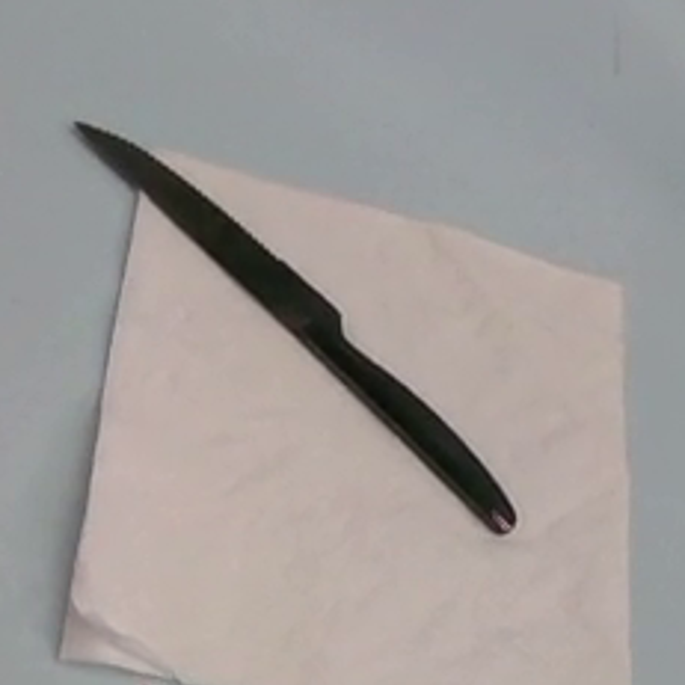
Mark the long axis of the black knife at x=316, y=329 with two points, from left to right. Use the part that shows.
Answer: x=89, y=113 and x=518, y=522
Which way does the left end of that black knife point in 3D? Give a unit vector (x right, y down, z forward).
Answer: (-0.71, -0.67, 0.21)
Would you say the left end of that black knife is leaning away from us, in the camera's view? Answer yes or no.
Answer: Yes.
